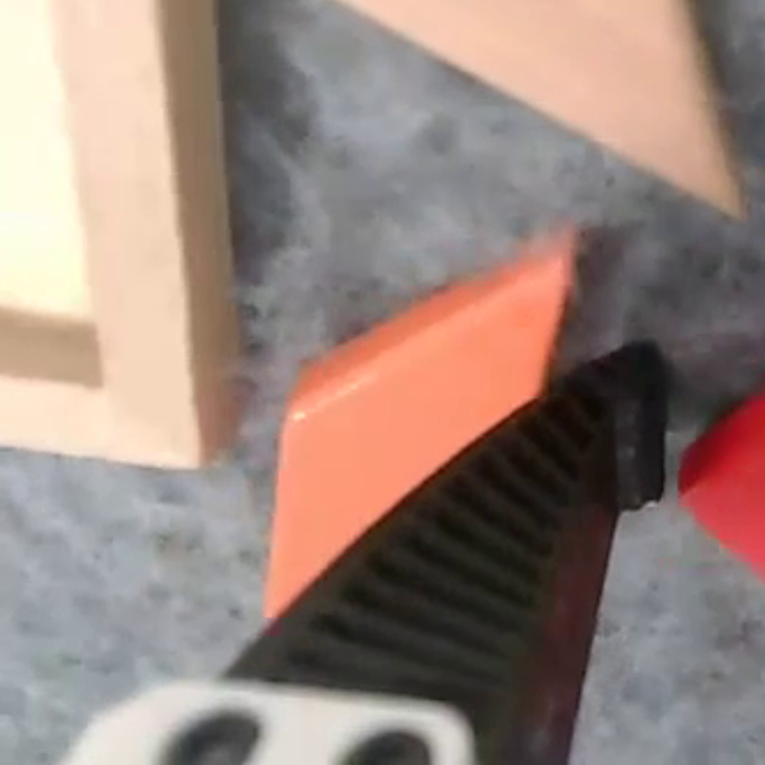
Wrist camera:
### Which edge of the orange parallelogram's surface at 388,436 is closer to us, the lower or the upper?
Upper.

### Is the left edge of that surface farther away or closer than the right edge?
Farther away.

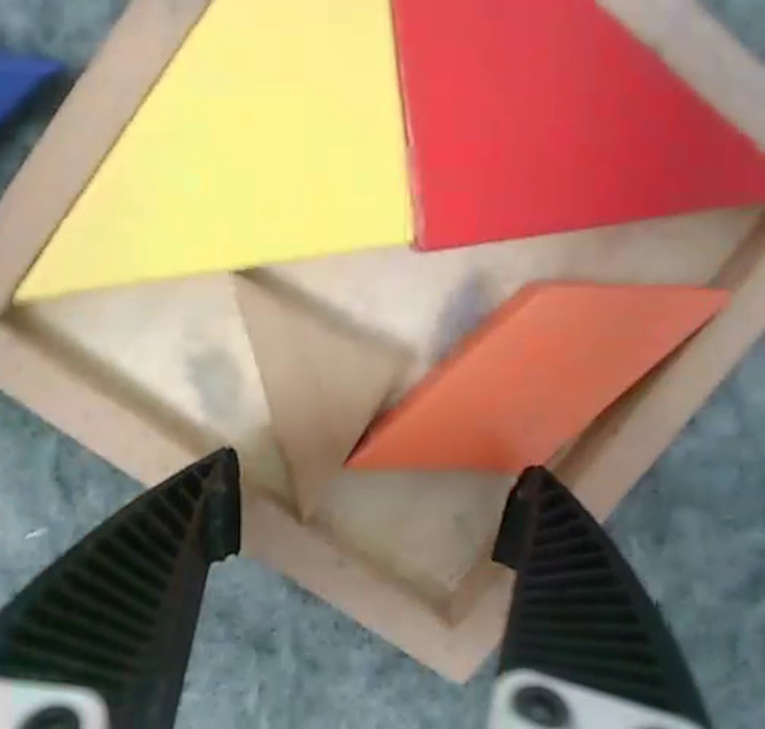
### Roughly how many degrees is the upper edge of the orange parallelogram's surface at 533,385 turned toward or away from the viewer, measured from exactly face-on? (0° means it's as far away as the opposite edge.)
25° toward.

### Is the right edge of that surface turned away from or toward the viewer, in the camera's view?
Away.

